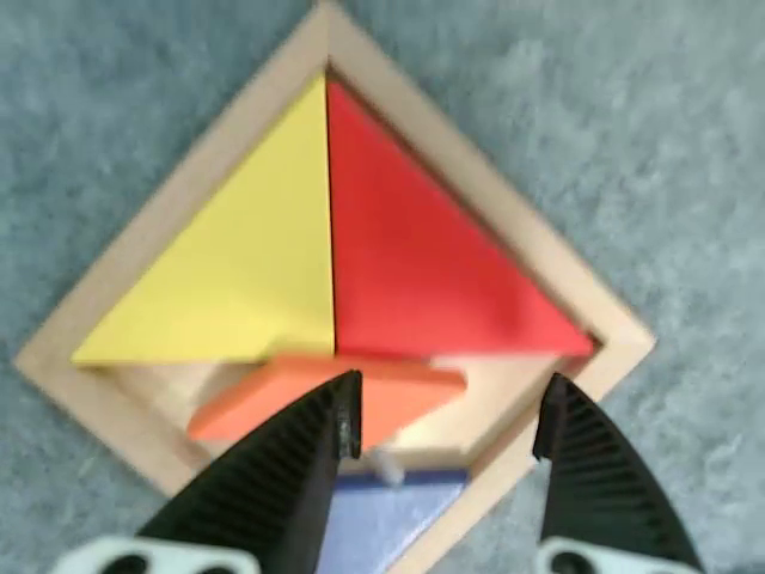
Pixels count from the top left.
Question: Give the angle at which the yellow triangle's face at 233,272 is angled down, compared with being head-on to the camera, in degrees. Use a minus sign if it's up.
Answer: 6

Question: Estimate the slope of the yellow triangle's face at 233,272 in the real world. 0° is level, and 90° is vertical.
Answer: 0°

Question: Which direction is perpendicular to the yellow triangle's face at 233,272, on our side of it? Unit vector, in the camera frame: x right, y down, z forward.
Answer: [0.00, 0.13, -0.99]

